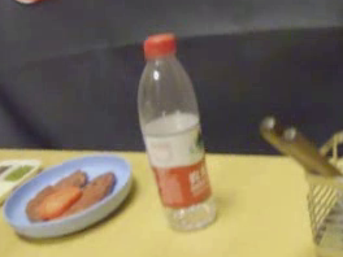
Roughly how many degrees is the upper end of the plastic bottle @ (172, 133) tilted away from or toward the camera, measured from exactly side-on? 14 deg toward.
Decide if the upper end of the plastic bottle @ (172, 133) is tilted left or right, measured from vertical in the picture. Left.
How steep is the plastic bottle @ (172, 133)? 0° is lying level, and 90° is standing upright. 83 deg.
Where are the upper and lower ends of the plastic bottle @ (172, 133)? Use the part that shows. (158, 35) and (197, 230)
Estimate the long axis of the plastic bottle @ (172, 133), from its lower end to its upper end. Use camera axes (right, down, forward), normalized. [-0.20, -0.96, -0.21]
